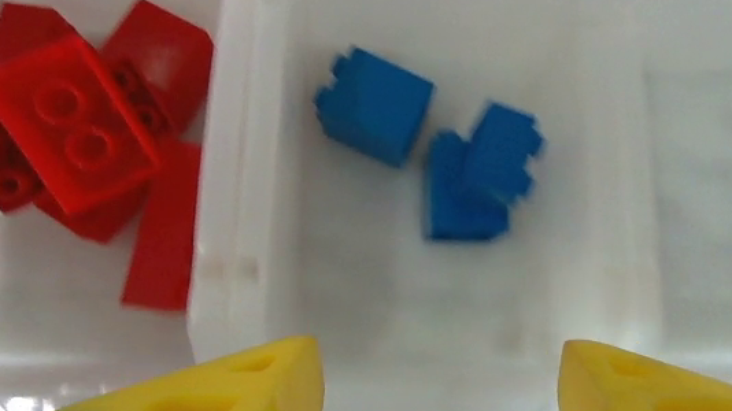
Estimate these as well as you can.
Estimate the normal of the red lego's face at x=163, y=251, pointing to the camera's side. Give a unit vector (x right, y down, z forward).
x=0.01, y=-0.15, z=-0.99
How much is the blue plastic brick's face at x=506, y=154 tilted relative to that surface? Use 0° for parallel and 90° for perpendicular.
3°.
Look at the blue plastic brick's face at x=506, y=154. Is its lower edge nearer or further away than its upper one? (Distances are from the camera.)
Nearer.
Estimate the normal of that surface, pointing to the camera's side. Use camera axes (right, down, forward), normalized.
x=0.00, y=-0.19, z=-0.98
